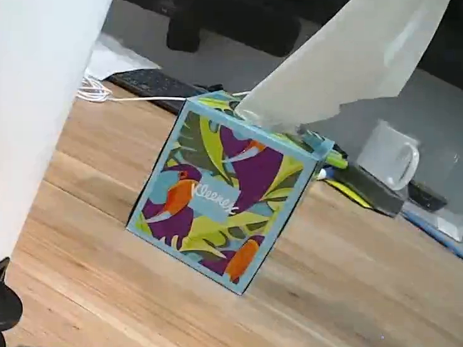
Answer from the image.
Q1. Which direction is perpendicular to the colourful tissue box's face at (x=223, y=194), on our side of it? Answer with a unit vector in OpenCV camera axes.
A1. (-0.22, 0.17, -0.96)

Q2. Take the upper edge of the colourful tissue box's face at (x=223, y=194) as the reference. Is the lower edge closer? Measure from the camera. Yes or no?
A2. no

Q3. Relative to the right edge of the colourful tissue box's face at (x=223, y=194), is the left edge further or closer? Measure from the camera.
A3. further

